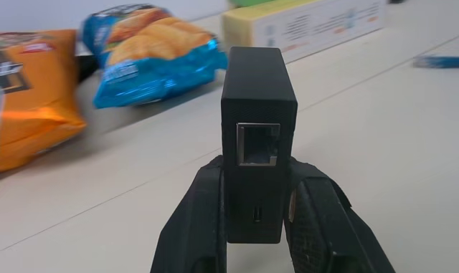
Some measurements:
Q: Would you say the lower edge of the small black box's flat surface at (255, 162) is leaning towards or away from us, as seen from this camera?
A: away
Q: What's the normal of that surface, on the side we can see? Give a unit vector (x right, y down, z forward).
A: (-0.04, 0.40, -0.92)
